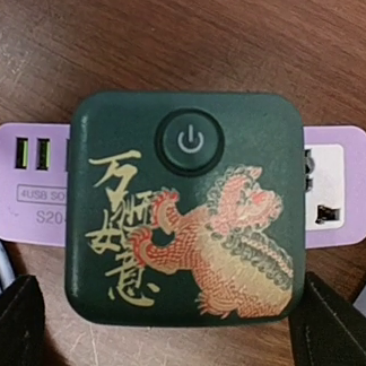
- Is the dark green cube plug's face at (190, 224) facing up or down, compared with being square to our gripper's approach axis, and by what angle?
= 39 degrees up
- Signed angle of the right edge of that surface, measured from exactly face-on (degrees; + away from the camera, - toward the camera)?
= 4
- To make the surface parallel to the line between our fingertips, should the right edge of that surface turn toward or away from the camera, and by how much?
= 0 degrees
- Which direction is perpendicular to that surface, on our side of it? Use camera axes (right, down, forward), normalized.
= (0.04, -0.03, -1.00)
